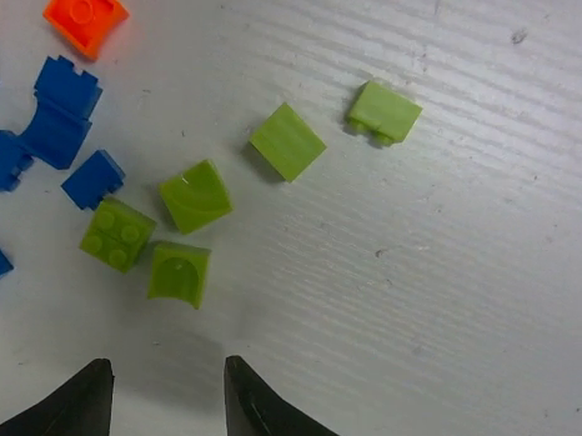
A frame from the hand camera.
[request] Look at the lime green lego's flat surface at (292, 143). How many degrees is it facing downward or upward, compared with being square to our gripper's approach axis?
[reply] 35° upward.
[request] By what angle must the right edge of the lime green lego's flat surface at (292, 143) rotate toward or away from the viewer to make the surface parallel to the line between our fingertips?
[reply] Turn it 8° away from the viewer.
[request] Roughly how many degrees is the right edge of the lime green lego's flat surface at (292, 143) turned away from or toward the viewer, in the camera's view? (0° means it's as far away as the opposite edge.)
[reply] 4° away from the viewer.
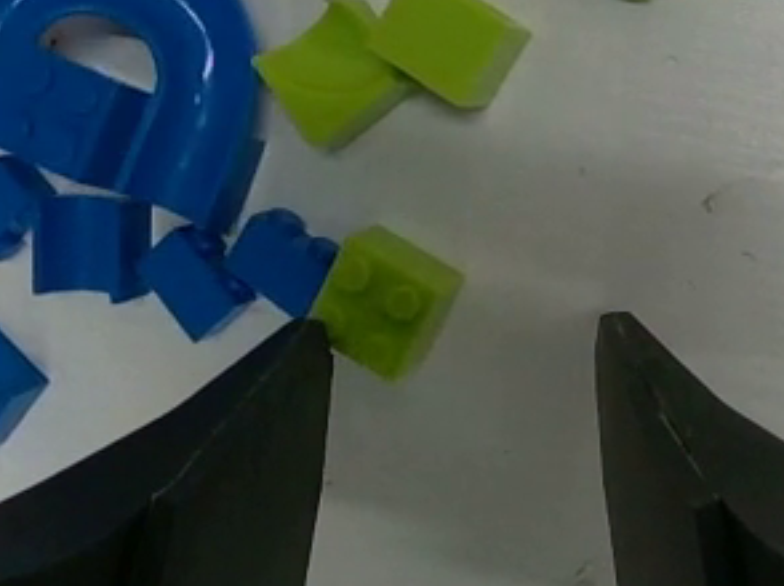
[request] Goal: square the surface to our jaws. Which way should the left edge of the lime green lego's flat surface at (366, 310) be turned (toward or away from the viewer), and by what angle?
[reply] Turn it 9° toward the viewer.
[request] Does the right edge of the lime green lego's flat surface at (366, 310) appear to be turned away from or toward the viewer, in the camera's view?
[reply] Toward the viewer.
